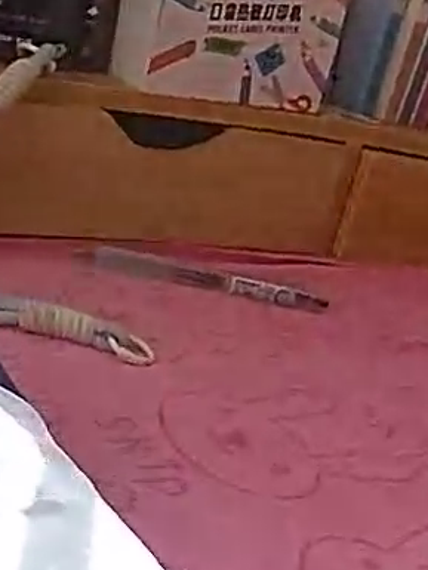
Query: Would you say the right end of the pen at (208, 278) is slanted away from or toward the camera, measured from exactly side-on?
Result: Away
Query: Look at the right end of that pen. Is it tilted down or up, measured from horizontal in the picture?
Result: Down
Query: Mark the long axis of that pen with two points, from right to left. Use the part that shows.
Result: (328, 306) and (87, 253)
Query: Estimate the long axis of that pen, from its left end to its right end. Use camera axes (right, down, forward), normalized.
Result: x=0.96, y=0.21, z=0.20
